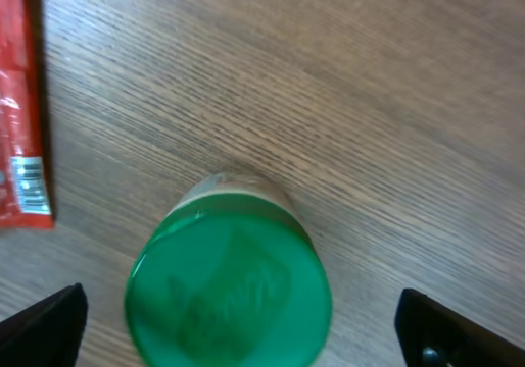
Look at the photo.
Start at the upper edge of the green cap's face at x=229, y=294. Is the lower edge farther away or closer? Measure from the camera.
Farther away
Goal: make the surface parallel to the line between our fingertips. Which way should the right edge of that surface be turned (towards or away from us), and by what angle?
0 degrees
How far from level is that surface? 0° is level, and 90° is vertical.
1 degree
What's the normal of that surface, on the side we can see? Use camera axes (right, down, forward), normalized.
(0.06, 0.15, -0.99)
